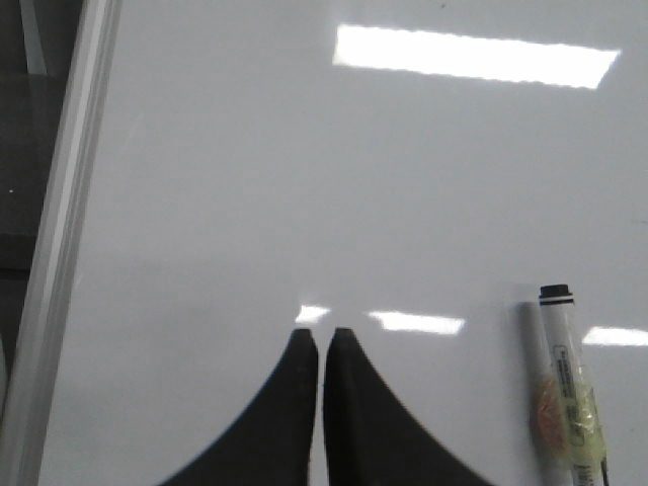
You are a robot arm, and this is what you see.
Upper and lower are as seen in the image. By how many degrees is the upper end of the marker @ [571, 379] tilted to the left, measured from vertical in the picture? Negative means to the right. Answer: 12
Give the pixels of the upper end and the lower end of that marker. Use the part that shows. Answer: [551, 285] and [593, 485]
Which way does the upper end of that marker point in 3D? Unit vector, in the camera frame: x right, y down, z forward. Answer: (-0.10, -0.97, 0.21)
